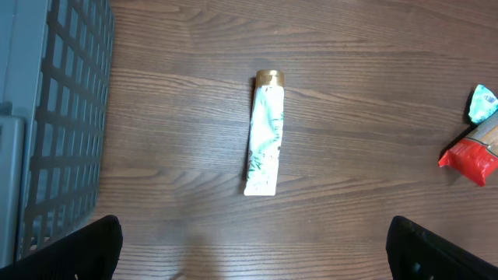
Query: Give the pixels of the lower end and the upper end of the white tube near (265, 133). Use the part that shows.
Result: (261, 197) and (269, 69)
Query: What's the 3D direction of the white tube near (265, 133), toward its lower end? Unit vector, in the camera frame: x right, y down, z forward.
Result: [-0.07, 1.00, -0.07]
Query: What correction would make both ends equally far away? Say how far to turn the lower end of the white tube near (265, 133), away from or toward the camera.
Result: turn it 6 deg away from the camera
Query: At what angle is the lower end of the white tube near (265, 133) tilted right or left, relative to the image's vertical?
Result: 4 deg left
